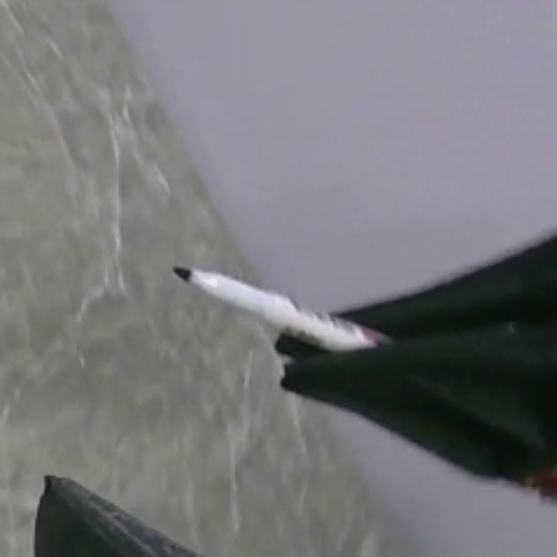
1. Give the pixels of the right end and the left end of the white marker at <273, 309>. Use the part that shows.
<379, 353> and <176, 268>
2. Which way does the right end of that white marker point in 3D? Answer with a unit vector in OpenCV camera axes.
x=0.73, y=0.36, z=0.58
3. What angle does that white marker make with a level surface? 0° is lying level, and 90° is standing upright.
10 deg.
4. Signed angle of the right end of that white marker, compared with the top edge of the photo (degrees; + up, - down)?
-23
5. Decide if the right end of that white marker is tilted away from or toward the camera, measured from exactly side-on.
Away.
